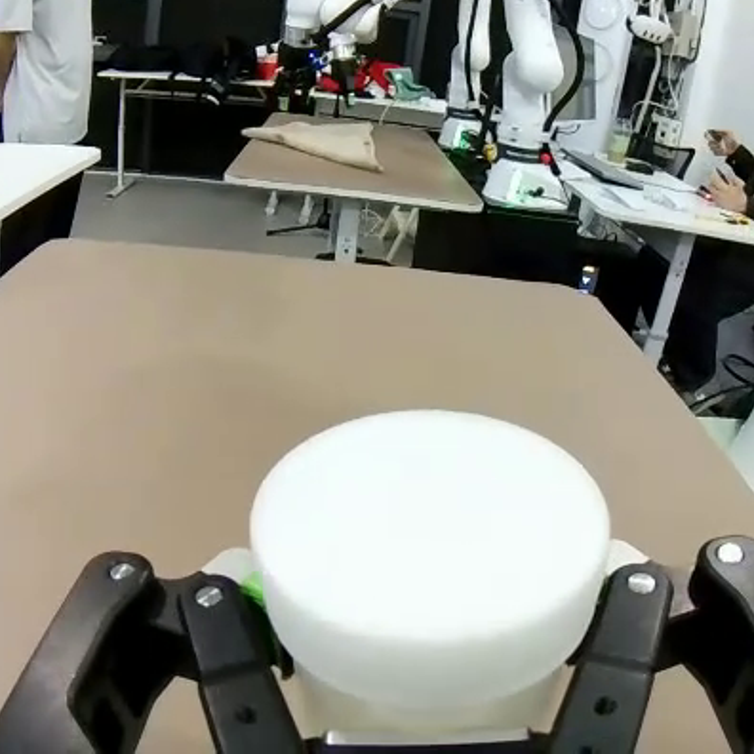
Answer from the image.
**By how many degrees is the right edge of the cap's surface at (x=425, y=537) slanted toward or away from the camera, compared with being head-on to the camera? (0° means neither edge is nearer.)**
Toward the camera by 1°

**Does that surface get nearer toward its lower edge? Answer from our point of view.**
Yes

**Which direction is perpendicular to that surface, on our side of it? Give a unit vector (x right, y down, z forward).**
x=-0.05, y=-0.83, z=-0.55

